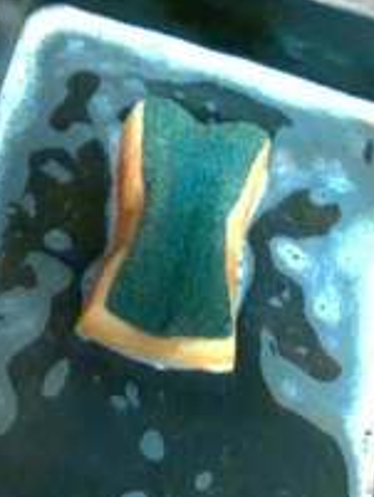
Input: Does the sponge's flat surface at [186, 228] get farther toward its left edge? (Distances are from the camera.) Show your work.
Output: Normal (right, down, forward): [0.25, -0.40, -0.88]
Result: no
